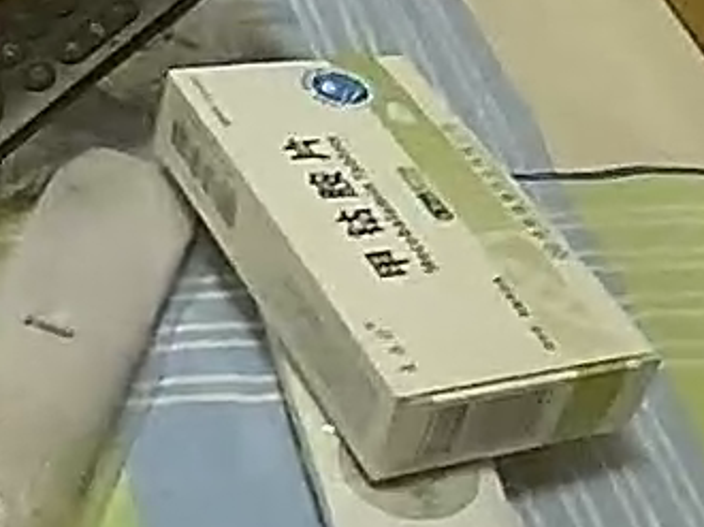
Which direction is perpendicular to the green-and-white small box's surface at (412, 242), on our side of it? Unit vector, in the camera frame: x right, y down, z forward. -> x=0.24, y=-0.76, z=-0.60
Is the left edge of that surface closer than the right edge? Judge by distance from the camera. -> Yes.
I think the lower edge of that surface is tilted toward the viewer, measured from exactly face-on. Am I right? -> Yes.
